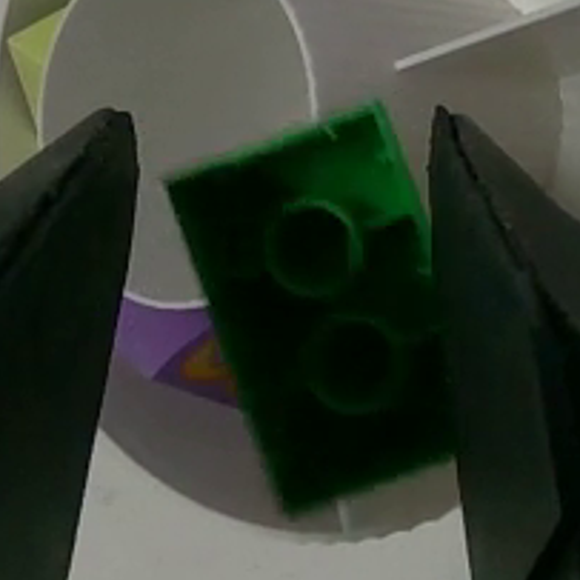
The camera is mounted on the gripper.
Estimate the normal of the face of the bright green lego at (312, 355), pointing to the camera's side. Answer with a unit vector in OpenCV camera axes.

x=-0.05, y=0.14, z=-0.99

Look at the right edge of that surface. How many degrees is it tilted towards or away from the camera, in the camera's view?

2 degrees towards

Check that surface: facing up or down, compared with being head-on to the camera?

Down

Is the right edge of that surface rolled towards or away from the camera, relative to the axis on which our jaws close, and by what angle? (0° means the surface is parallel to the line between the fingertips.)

1 degree towards

